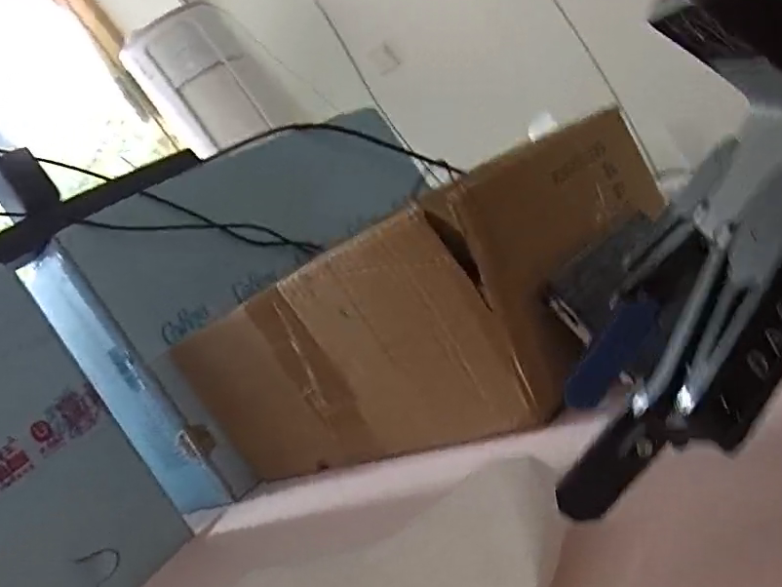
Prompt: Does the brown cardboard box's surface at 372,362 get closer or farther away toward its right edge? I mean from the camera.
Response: closer

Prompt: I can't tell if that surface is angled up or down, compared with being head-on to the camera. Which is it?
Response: down

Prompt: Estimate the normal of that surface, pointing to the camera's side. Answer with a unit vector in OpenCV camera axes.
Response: (-0.54, 0.46, -0.71)

